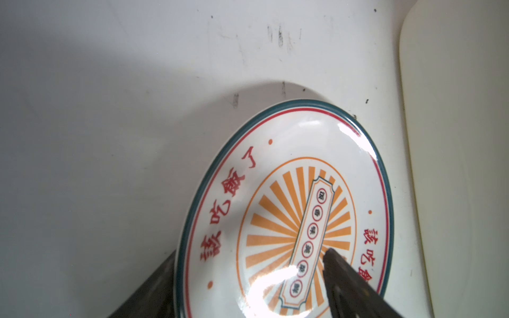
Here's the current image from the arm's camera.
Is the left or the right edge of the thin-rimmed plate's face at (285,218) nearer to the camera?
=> Left
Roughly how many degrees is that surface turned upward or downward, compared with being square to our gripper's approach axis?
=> Up by 27 deg
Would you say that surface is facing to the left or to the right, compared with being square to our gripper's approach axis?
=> Right
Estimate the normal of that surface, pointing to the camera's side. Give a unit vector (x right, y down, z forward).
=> [0.46, 0.01, -0.89]
